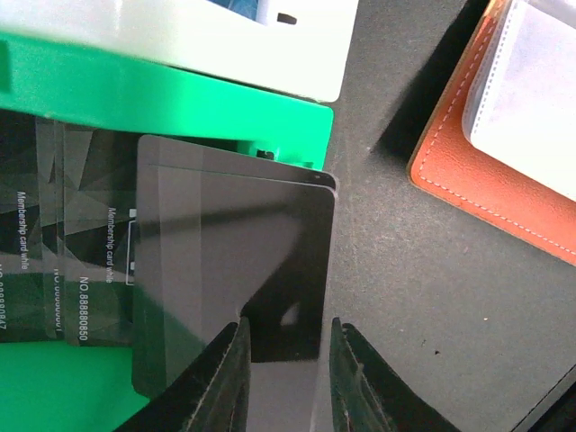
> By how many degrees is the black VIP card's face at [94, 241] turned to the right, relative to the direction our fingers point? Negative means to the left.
8
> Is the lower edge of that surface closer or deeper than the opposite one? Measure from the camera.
deeper
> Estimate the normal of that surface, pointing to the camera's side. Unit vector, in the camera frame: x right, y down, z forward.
[0.12, 0.31, -0.94]
